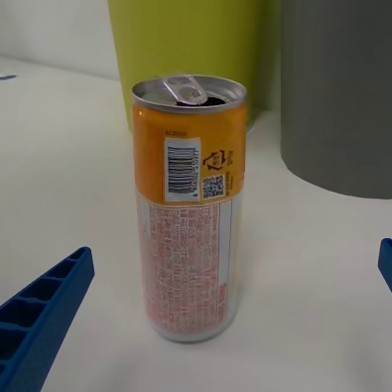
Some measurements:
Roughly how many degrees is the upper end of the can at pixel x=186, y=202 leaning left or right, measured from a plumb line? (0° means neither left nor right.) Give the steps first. Ends: upper x=188, y=75; lower x=185, y=341
Axis, lower to upper (right, down, forward): (0.02, -0.84, -0.54)
Up: (0.00, -0.85, -0.52)
Result: right by 1 degree
